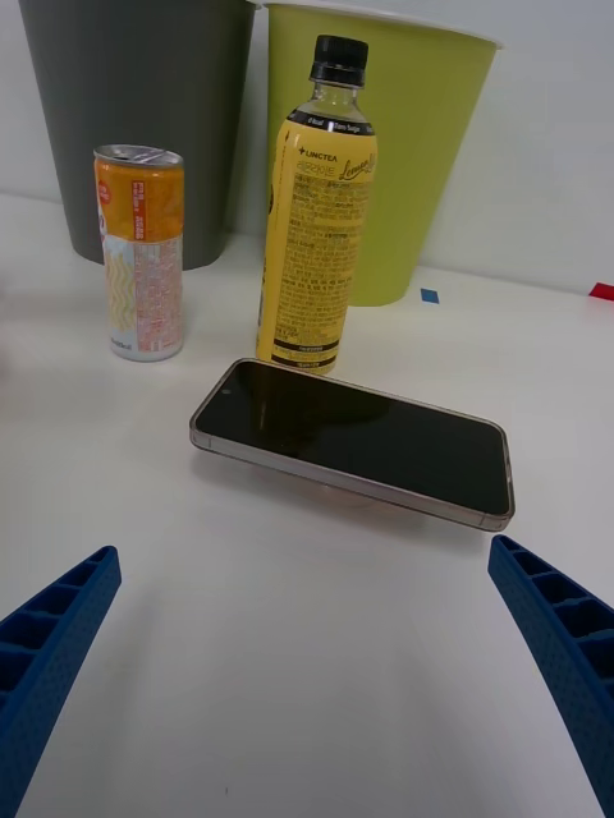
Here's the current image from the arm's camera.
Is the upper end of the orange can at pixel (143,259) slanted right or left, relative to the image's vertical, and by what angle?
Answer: Left by 1°.
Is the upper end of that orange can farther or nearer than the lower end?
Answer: Nearer.
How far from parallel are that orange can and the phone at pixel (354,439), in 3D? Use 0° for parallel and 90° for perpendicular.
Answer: 90°.
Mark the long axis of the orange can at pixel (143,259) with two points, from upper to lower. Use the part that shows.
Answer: (140,146) and (146,361)
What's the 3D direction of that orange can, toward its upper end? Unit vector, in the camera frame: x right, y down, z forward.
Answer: (0.16, -0.81, -0.56)
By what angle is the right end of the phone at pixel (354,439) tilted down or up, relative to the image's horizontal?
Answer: Down by 17°.
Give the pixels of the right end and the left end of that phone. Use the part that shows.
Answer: (519,490) and (199,391)
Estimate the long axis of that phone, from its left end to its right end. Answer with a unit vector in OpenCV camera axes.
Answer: (0.94, 0.29, -0.16)
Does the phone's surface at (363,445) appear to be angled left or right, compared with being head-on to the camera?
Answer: Right.
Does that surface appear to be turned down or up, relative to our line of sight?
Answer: Up.
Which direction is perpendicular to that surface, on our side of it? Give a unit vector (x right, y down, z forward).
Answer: (0.15, -0.80, -0.58)
